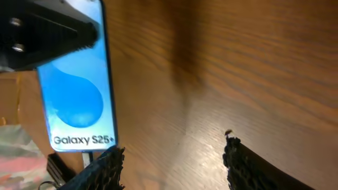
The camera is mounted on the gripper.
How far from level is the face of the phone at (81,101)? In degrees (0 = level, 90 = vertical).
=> 33°
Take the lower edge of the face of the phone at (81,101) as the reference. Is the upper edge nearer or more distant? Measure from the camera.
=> nearer
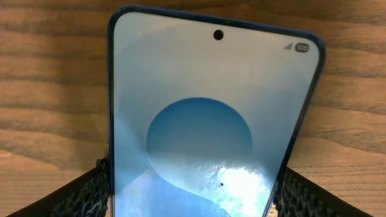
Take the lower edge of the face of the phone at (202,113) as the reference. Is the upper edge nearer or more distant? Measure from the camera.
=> nearer
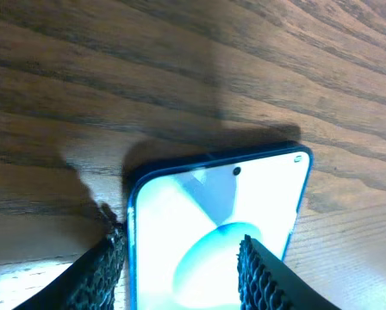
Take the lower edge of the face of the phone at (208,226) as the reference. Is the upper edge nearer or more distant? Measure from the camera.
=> nearer
